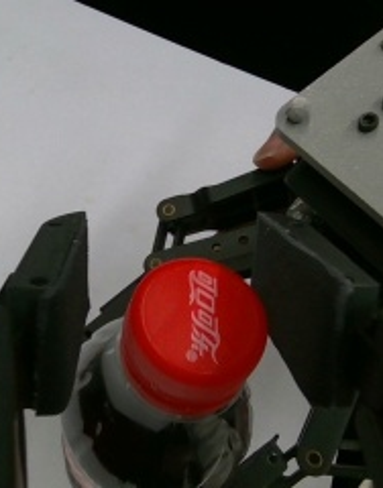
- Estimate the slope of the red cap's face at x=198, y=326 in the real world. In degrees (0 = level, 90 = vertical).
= 2°
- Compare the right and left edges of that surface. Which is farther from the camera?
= right
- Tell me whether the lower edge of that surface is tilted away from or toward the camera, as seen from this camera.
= toward
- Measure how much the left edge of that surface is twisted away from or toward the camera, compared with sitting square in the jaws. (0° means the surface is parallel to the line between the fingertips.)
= toward by 9°
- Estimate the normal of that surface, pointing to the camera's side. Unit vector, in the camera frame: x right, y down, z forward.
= (0.25, -0.56, -0.79)
